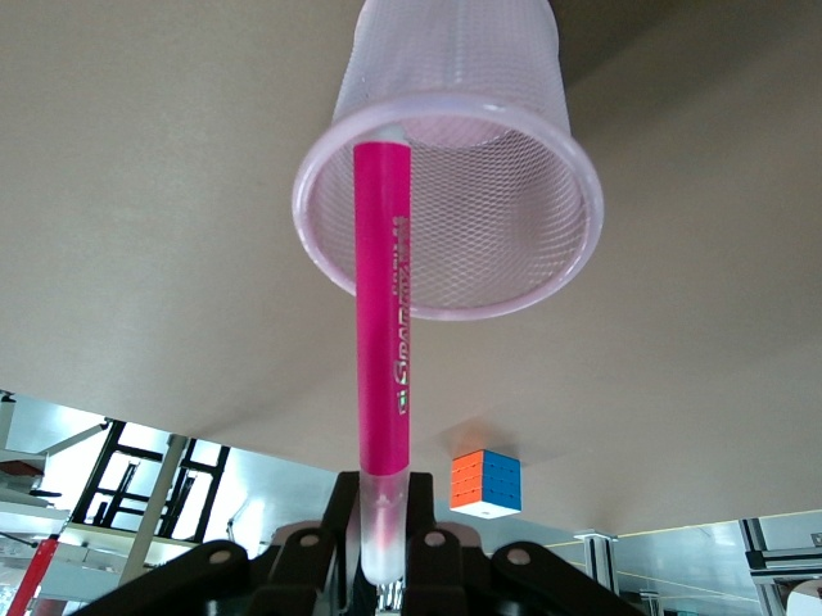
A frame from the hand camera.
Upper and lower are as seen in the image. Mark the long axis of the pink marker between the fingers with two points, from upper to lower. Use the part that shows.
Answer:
(383, 129) and (384, 583)
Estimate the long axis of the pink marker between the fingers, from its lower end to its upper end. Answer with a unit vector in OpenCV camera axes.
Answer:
(0.01, -0.97, -0.26)
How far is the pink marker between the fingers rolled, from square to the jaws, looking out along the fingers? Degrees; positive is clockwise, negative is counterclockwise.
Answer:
2
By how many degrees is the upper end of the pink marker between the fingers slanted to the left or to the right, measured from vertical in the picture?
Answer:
0°
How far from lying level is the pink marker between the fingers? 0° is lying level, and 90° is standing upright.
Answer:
41°
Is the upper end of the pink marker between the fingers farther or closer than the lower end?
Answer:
closer
